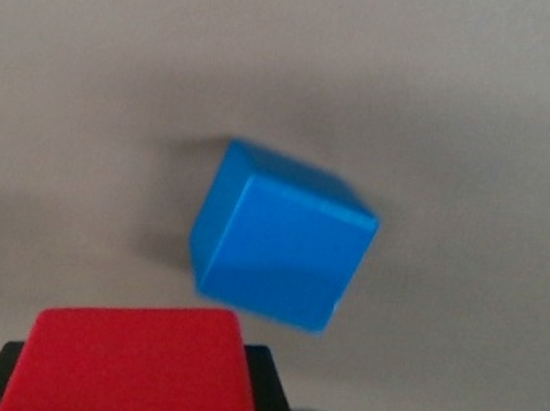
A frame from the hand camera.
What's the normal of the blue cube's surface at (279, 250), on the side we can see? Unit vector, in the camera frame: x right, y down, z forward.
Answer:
[0.17, 0.33, -0.93]
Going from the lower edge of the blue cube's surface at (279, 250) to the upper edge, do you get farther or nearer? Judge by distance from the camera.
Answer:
nearer
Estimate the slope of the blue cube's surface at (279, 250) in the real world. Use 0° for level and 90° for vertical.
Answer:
1°
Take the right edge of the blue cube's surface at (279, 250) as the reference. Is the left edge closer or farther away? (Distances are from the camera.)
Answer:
closer
